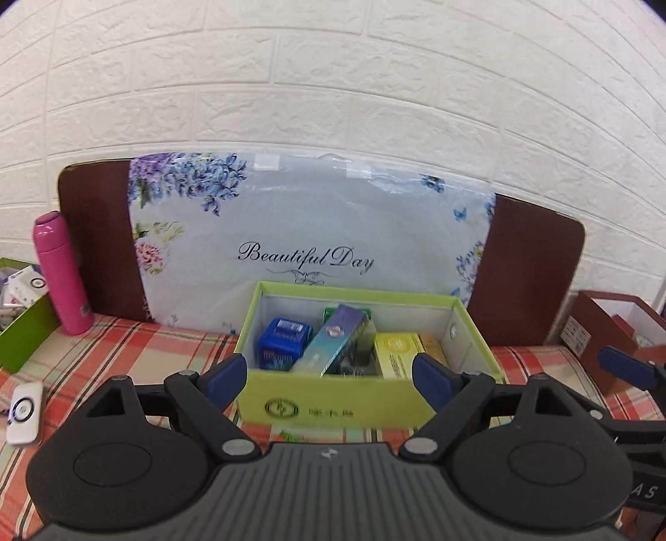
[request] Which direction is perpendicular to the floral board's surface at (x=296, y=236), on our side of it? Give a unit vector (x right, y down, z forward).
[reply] (0.03, 0.43, -0.90)
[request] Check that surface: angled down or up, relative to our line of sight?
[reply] down
